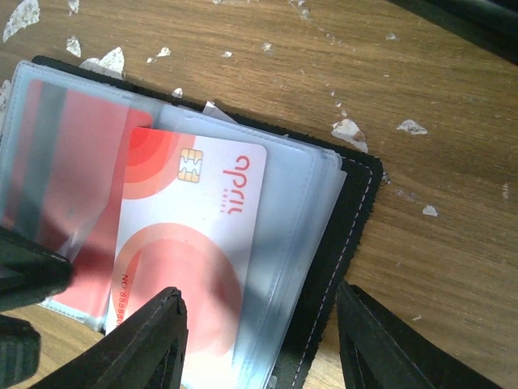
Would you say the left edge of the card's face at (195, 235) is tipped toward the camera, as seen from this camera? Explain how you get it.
Normal (right, down, forward): (-0.33, 0.03, -0.94)
Result: nope
